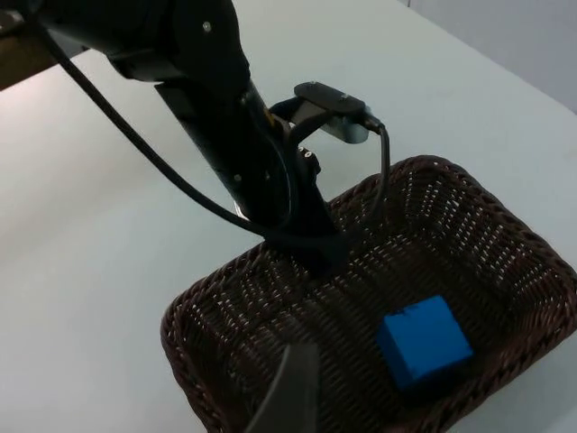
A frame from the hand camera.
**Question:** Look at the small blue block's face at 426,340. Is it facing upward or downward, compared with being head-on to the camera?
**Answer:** Upward

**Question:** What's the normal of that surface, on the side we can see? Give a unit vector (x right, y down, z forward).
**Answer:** (-0.04, -0.54, -0.84)

